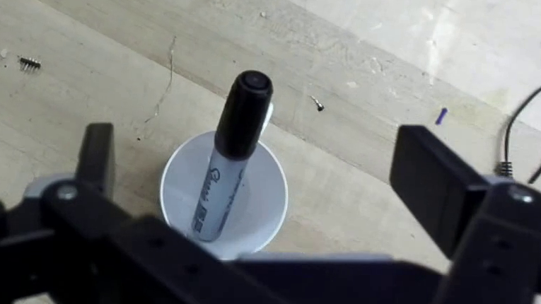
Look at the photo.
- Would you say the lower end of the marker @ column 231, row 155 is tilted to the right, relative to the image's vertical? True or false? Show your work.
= Ends: lower column 203, row 240; upper column 258, row 71
Result: false
